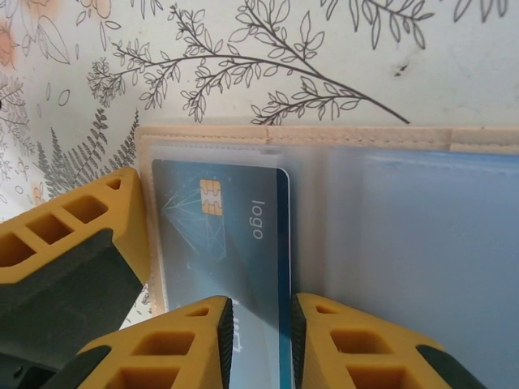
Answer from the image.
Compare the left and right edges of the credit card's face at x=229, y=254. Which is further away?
The left edge
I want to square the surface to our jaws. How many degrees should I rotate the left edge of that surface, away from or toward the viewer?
Turn it toward the viewer by 34 degrees
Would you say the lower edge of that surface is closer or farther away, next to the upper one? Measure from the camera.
Farther away
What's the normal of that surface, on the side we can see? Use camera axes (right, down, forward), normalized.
x=-0.56, y=0.23, z=-0.79
